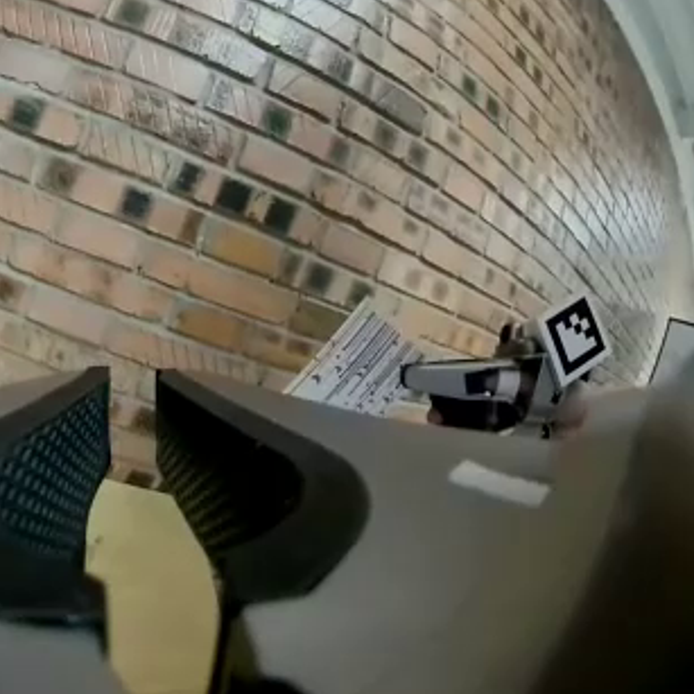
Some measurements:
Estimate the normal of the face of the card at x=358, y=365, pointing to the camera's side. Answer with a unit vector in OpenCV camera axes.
x=0.19, y=0.04, z=-0.98

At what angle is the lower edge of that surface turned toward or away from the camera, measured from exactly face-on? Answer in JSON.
{"direction": "away", "degrees": 5}

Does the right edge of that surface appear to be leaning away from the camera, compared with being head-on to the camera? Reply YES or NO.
YES

